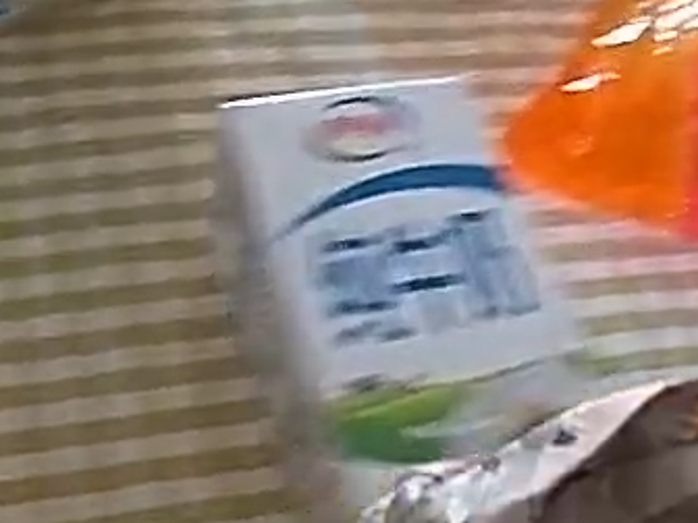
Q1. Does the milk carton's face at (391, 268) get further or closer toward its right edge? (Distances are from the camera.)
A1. further

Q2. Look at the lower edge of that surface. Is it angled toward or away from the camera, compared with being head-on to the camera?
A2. toward

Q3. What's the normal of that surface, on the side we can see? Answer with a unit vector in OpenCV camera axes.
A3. [0.17, -0.60, -0.78]

